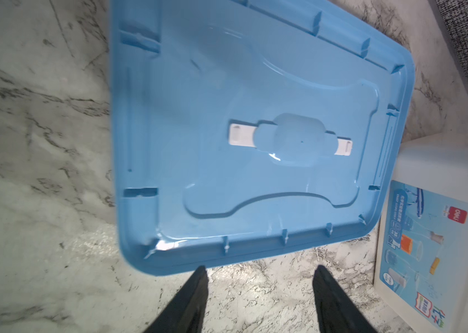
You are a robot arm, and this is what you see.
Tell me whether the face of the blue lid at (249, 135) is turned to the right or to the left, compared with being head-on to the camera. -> right
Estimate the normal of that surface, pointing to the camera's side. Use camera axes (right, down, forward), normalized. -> x=0.29, y=0.23, z=-0.93
